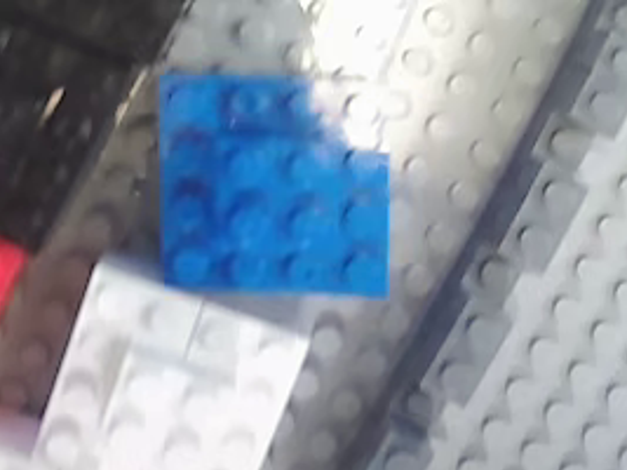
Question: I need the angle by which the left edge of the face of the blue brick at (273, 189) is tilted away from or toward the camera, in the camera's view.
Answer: Toward by 1 degree

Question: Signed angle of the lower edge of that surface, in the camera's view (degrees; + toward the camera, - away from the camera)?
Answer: -2

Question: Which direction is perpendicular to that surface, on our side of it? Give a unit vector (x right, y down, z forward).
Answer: (0.05, 0.07, -1.00)

